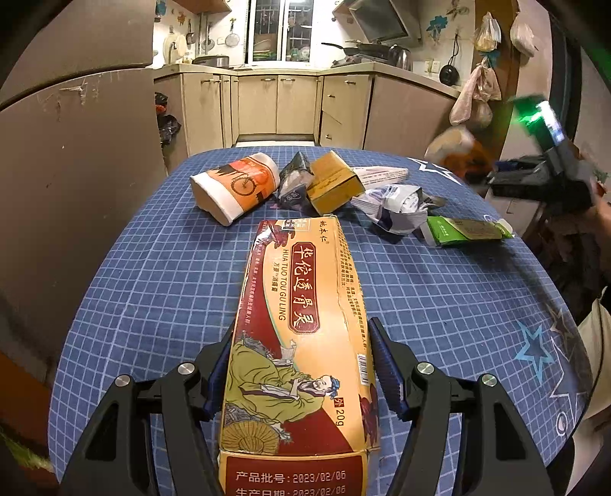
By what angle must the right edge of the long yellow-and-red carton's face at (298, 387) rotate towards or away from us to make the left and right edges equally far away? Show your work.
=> Normal (right, down, forward): [0.11, -0.80, -0.58]
Result: turn it 5° towards us
